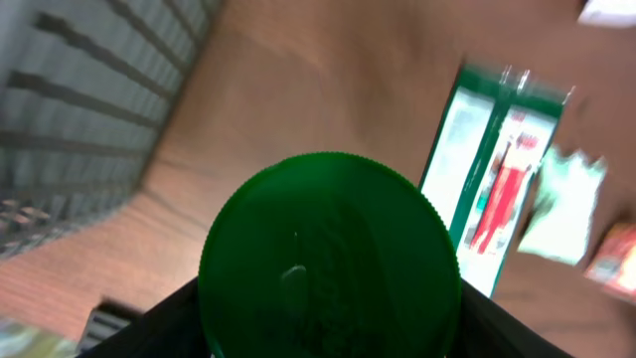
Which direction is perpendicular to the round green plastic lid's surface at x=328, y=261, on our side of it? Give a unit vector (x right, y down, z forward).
[-0.01, -0.25, -0.97]
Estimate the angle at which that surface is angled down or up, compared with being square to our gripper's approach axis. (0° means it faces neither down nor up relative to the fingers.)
up by 41°
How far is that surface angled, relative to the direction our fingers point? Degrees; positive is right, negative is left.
-1
